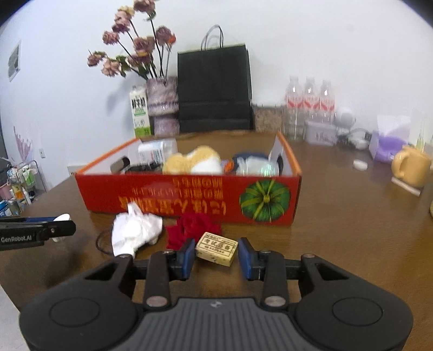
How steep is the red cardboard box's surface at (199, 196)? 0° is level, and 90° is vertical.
88°
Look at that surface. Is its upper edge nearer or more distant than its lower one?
Nearer
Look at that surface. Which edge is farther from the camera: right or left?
The left edge
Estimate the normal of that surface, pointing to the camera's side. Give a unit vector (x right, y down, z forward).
(-0.17, 0.44, -0.88)
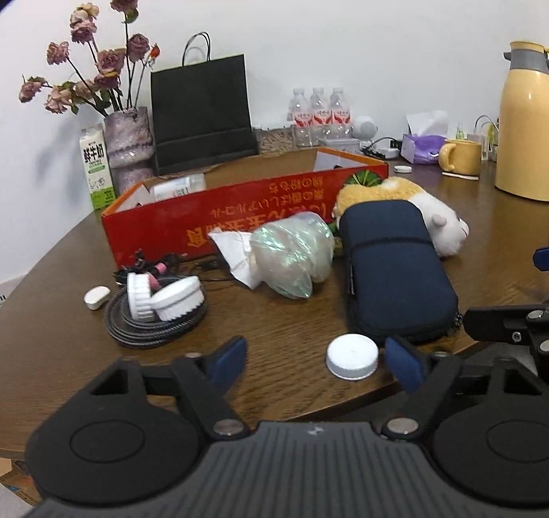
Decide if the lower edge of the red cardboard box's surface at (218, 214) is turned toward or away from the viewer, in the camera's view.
Away from the viewer
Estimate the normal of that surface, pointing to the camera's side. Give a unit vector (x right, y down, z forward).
(0.27, 0.43, -0.86)
